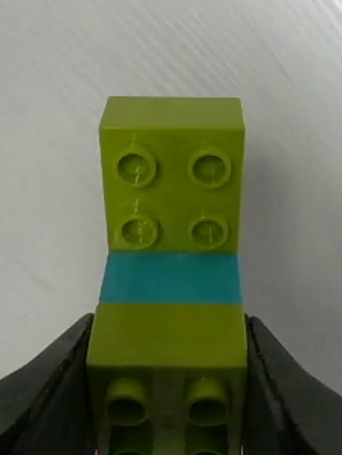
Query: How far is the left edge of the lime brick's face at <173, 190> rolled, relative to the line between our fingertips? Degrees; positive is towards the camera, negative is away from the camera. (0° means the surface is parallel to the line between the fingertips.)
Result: -1
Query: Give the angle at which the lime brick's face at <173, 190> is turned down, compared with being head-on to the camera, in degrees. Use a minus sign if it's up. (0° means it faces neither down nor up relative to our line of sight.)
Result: 24
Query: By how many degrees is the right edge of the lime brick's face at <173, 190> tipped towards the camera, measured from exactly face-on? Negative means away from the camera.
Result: 4
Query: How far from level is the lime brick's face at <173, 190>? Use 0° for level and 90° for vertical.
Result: 15°
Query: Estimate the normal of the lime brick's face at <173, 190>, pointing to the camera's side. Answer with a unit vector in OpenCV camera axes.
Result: [-0.06, 0.45, -0.89]
